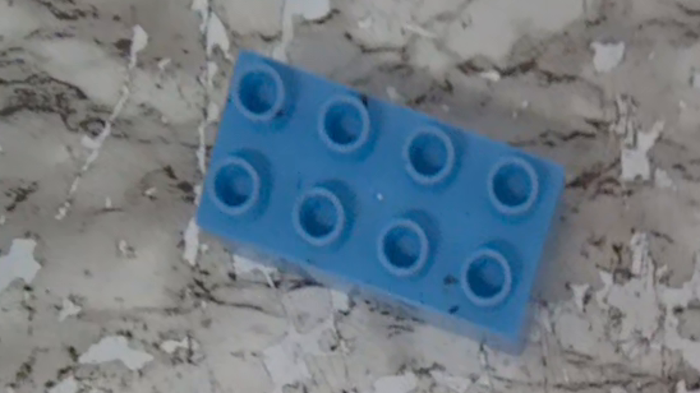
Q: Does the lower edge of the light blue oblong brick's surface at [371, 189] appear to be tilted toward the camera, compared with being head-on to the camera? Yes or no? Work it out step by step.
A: Normal (right, down, forward): (-0.21, -0.30, -0.93)
Result: yes
